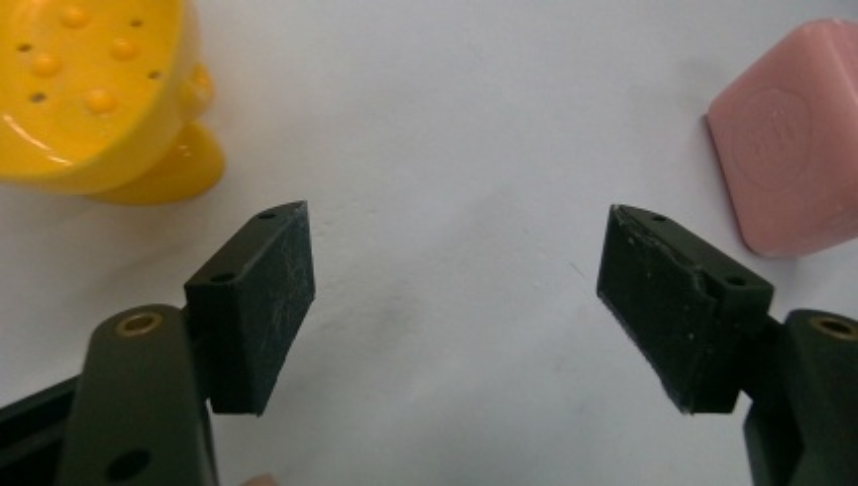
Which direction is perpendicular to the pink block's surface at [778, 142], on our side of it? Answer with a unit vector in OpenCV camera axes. x=-0.99, y=-0.08, z=-0.12
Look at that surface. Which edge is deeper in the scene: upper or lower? upper
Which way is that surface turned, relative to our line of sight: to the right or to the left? left
